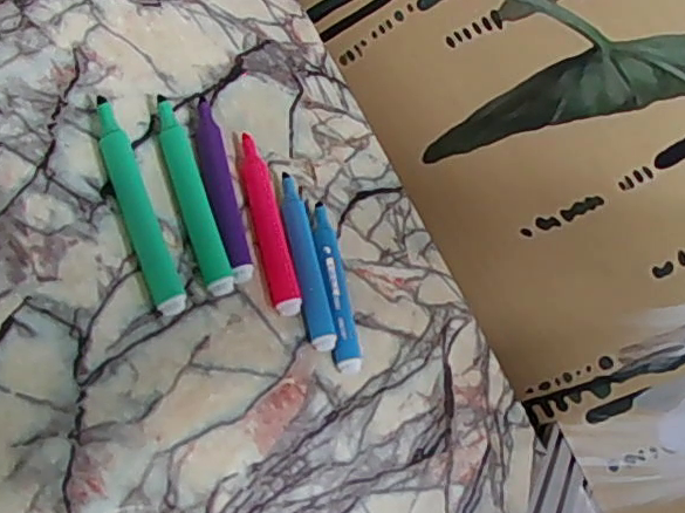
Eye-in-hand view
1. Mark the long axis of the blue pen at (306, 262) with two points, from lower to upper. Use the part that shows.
(328, 351) and (286, 174)
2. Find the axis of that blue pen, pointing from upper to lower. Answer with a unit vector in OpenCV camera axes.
(0.24, 0.90, -0.36)
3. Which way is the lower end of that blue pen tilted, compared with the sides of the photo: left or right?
Right.
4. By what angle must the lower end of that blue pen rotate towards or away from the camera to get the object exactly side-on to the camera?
Turn it 22° away from the camera.
